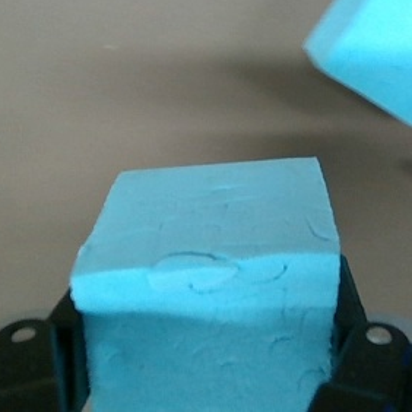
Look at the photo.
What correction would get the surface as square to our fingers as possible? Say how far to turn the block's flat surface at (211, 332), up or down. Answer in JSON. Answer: {"turn": "up", "degrees": 6}
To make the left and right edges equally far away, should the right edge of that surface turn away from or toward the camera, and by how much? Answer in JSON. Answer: {"turn": "away", "degrees": 3}
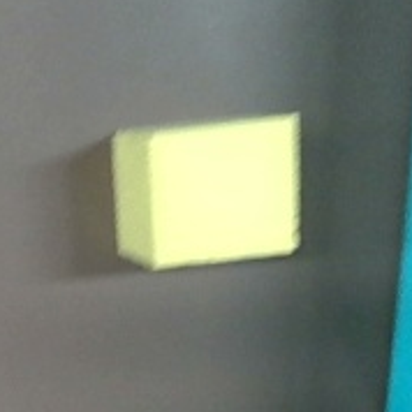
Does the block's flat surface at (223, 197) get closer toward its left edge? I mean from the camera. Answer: yes
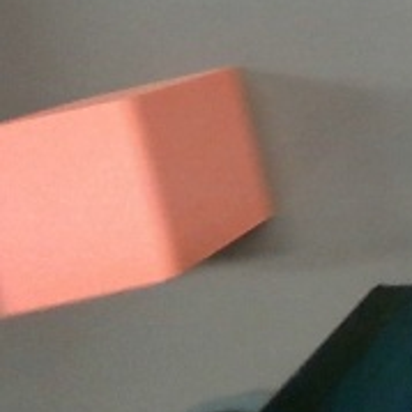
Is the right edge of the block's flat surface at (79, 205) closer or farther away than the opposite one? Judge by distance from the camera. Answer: closer
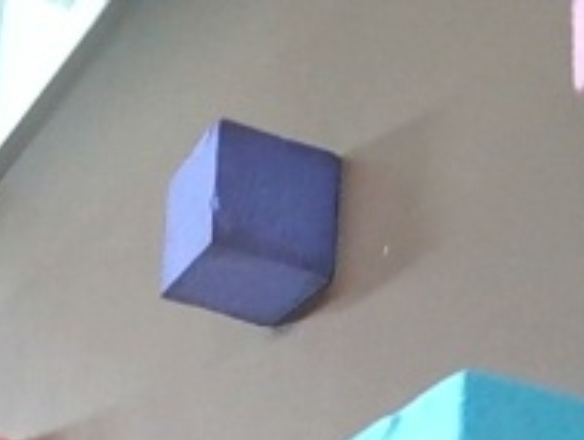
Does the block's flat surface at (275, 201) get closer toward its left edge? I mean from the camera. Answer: yes
